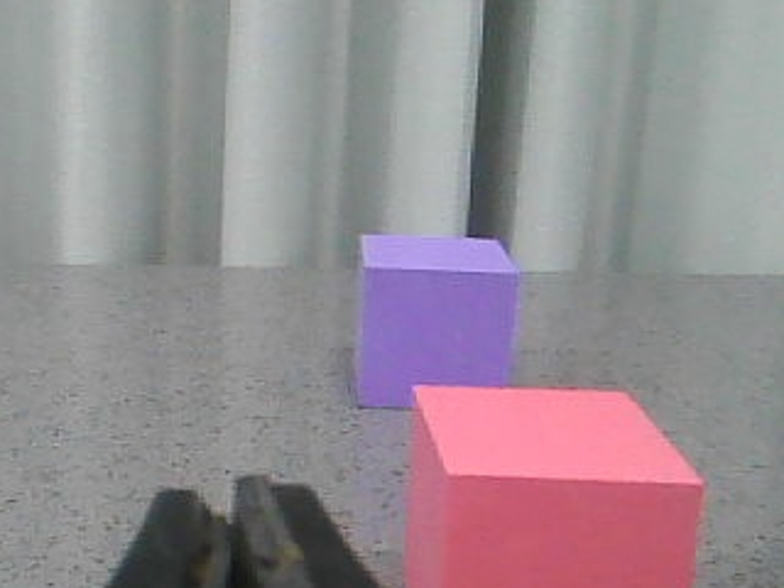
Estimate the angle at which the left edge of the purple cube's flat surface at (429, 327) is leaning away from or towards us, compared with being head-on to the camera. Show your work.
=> Normal (right, down, forward): (0.07, 0.29, -0.96)
Result: towards us by 6 degrees
